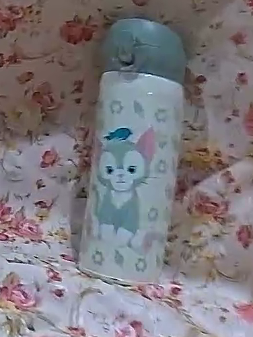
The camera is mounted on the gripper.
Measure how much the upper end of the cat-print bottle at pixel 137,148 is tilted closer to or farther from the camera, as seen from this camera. Farther from the camera by 3°.
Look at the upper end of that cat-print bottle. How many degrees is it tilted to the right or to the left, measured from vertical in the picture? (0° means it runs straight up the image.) To the right by 7°.
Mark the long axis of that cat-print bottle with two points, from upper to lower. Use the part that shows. 147,19 and 116,278
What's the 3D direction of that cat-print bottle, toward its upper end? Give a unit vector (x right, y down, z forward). (0.16, -0.99, 0.00)
